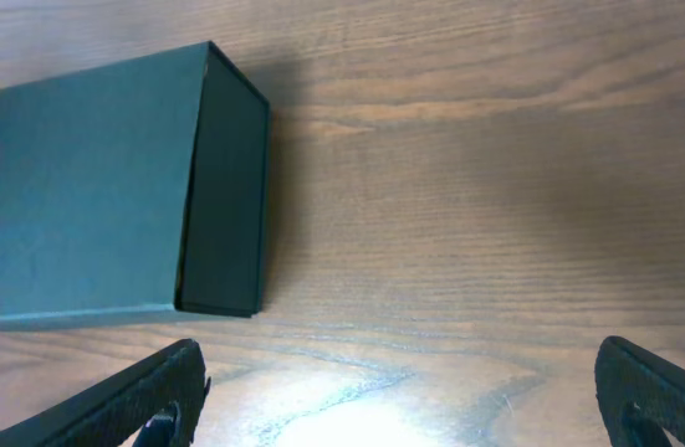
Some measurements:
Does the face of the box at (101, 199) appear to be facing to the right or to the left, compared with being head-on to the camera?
Left.
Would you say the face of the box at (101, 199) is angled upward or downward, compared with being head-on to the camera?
Up.
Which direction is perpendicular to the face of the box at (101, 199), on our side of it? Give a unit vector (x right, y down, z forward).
x=-0.34, y=-0.28, z=-0.90
